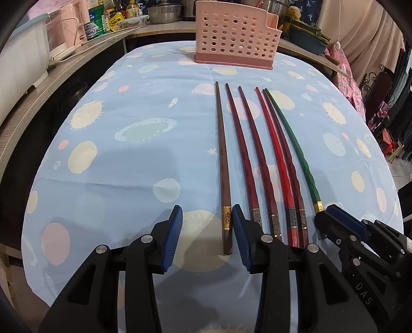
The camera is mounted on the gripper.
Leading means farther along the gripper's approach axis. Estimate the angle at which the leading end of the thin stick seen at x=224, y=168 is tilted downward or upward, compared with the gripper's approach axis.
Up by 44 deg
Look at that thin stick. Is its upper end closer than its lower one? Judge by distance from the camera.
No
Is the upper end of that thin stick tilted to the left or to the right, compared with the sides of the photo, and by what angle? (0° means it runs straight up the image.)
Left by 4 deg
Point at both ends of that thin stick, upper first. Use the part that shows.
x=216, y=81 and x=227, y=254
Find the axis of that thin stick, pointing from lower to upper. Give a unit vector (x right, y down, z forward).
[0.00, -0.85, 0.52]
